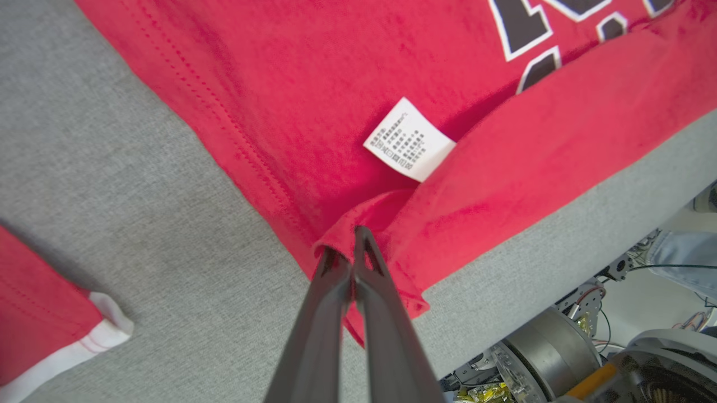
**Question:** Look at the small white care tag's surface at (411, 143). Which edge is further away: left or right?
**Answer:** The right edge.

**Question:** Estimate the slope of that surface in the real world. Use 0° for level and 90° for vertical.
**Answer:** 4 deg.

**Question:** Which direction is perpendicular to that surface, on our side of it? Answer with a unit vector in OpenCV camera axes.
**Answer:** (0.15, 0.29, -0.95)

